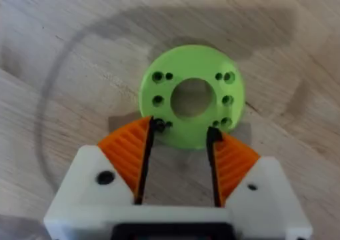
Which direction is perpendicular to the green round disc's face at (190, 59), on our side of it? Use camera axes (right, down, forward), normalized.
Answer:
x=0.05, y=0.30, z=-0.95
